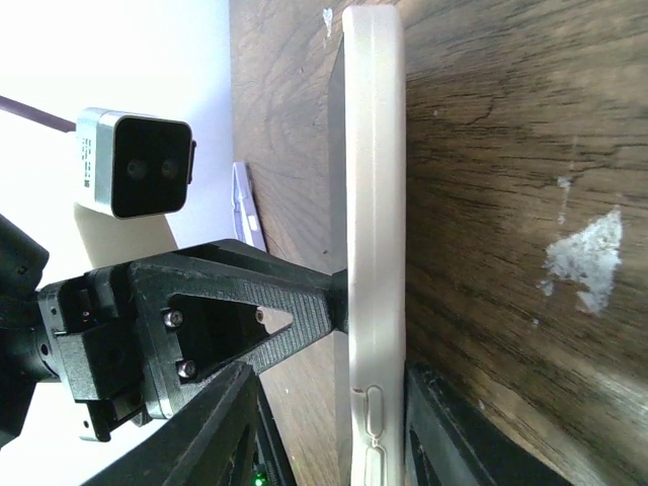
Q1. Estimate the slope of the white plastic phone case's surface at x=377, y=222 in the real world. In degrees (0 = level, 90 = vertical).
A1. 70°

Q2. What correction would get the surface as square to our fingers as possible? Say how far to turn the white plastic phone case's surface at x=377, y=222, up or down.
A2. turn it 18° down

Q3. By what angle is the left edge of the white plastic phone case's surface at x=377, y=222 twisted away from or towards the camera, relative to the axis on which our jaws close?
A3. 0°

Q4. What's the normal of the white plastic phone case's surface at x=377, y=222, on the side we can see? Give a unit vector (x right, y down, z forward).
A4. [0.00, 0.11, -0.99]

